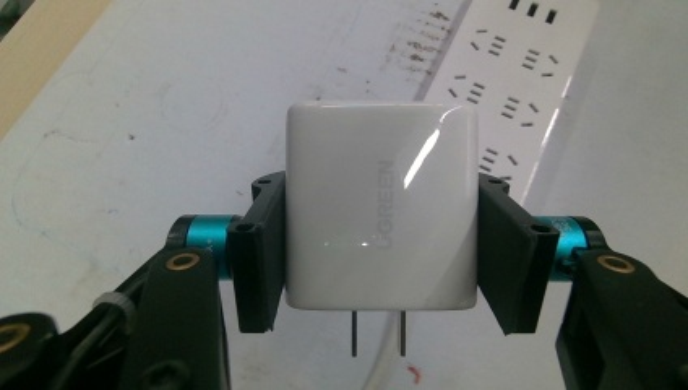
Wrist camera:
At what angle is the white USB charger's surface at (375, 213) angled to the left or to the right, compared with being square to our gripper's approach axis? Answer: Left by 1°.
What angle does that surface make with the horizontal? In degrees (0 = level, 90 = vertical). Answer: 17°.
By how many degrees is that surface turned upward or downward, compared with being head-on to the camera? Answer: Down by 3°.
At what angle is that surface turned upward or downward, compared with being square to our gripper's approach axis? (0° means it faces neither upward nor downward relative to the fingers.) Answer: Up by 18°.
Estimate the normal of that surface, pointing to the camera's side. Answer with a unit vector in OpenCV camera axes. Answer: [-0.02, -0.01, -1.00]
